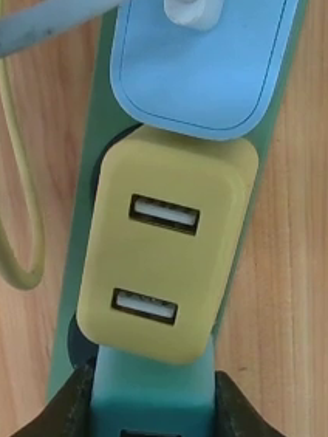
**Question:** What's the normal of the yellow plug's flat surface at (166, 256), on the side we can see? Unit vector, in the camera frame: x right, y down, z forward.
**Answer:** [-0.11, 0.26, -0.96]

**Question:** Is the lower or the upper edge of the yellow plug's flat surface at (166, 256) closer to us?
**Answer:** Upper.

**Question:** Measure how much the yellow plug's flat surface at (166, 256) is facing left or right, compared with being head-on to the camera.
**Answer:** 7 degrees left.

